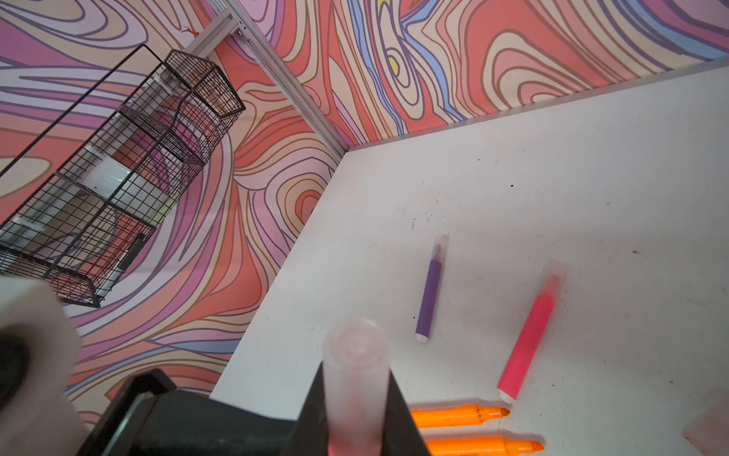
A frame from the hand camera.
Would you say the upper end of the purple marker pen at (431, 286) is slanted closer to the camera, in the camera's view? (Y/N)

N

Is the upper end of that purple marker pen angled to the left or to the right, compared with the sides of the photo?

To the right.

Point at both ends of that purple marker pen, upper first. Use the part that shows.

(441, 233) and (420, 341)

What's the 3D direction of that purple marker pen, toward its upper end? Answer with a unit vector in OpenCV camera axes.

x=0.31, y=-0.81, z=0.49

